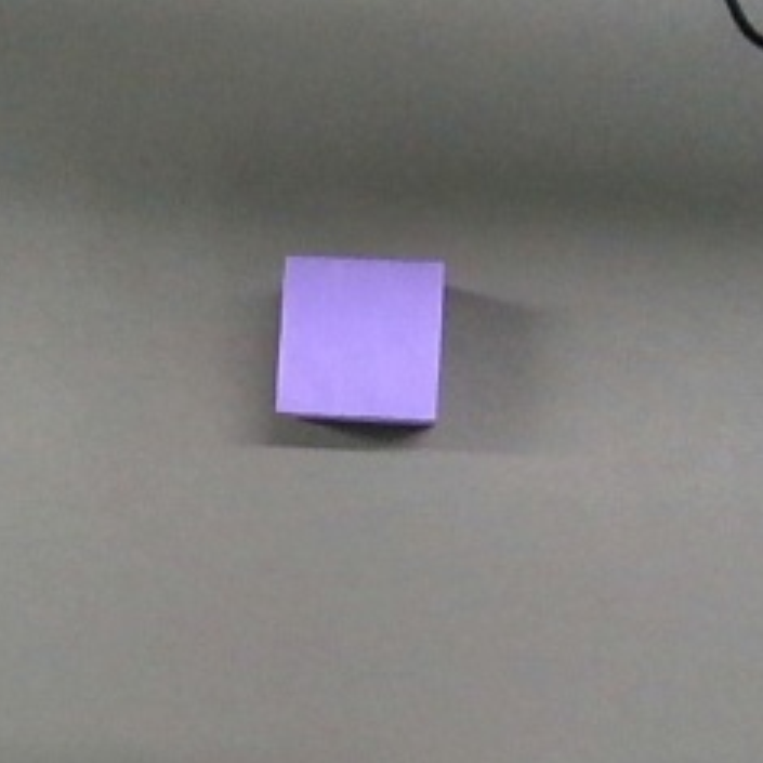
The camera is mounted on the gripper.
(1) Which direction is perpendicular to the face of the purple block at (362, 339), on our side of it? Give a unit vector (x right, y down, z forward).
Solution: [-0.01, -0.05, -1.00]
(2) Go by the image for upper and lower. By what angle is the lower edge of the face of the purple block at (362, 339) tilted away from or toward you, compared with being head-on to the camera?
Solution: 5 degrees toward me.
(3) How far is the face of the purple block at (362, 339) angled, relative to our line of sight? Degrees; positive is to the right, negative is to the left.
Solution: -2
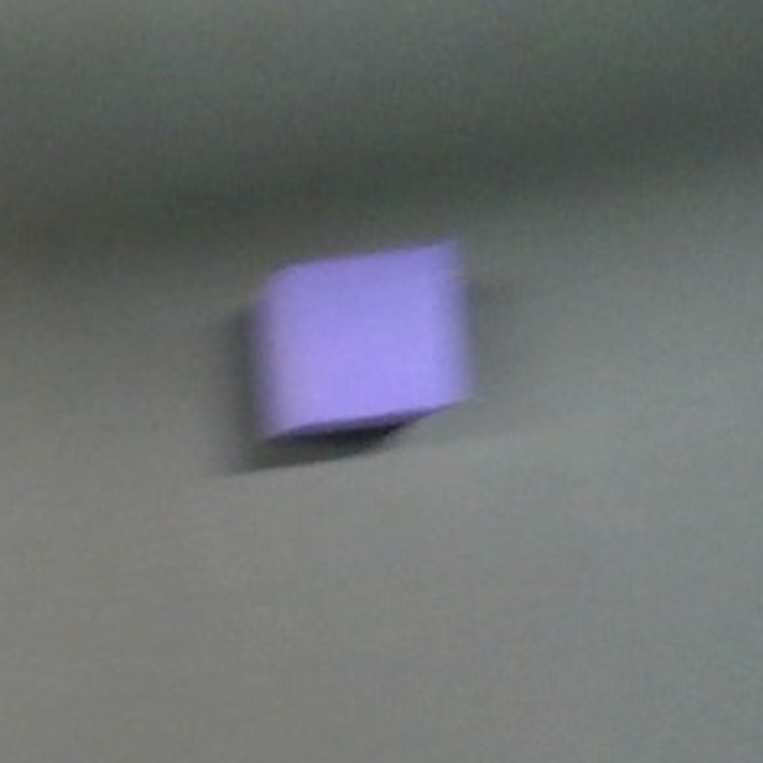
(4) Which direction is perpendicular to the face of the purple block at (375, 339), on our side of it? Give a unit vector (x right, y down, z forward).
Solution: [0.26, -0.11, -0.96]
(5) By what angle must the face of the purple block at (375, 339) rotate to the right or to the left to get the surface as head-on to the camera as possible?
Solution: Turn it 15 degrees to the left.
